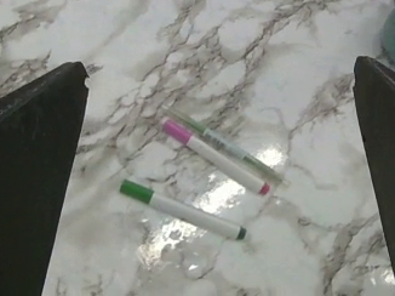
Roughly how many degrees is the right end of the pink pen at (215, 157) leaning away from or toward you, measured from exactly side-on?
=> Toward by 2 degrees.
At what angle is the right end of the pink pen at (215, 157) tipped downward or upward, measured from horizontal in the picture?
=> Down by 34 degrees.
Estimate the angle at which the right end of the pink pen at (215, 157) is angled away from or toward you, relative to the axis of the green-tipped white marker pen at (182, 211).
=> Toward by 4 degrees.
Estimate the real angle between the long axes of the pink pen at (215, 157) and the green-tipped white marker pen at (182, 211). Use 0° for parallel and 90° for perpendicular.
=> 12 degrees.
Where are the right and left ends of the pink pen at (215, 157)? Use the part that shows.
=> (267, 193) and (164, 122)
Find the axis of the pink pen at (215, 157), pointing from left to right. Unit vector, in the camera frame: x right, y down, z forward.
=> (0.83, 0.55, -0.07)
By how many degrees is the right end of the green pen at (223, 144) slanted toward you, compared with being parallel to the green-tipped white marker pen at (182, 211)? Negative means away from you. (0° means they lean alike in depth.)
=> 4
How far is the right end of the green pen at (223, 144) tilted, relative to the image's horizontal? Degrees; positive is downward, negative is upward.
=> 32
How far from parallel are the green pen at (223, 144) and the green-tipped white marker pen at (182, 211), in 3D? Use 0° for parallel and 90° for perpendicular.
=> 10 degrees.
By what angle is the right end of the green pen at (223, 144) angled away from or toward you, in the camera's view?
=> Toward by 1 degree.
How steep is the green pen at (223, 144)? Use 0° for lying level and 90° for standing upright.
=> 0 degrees.
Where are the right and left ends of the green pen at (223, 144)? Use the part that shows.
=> (282, 180) and (165, 108)
